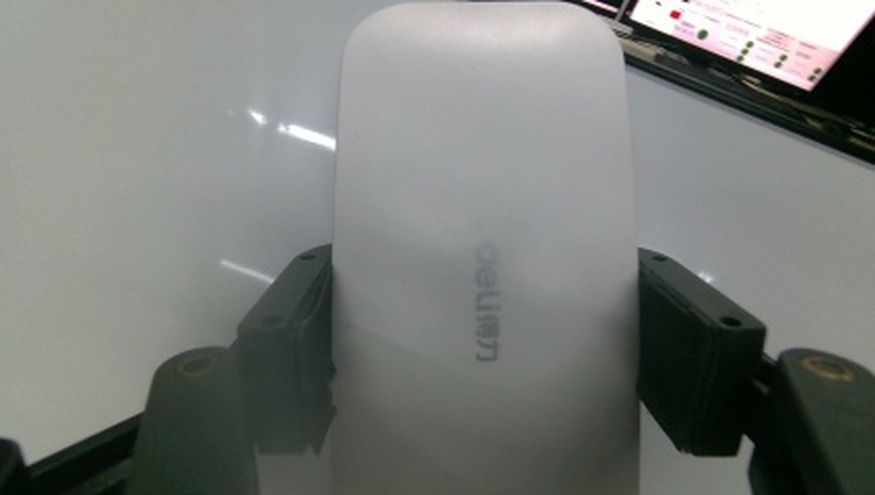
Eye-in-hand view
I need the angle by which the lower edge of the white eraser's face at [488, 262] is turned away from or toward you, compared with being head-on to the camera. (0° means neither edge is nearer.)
3° toward

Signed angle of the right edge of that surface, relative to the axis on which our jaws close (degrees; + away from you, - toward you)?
-2

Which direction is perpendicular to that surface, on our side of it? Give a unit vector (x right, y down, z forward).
(-0.03, -0.08, -1.00)

